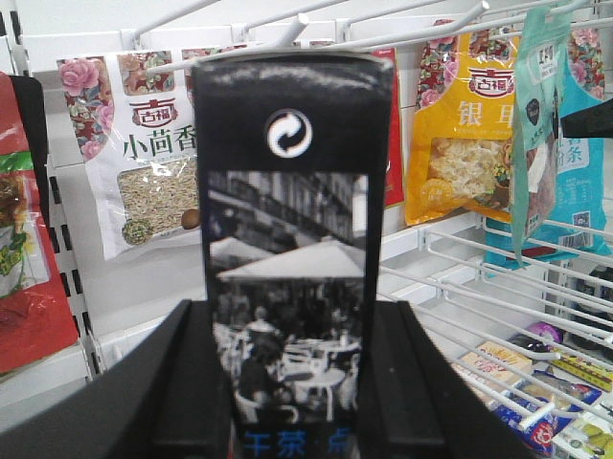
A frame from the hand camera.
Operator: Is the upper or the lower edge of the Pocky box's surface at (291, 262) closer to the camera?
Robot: The upper edge.
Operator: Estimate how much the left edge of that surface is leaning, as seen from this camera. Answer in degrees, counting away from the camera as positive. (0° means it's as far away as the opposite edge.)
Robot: -2
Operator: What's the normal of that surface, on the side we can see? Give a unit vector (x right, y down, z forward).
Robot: [0.06, 0.37, -0.93]
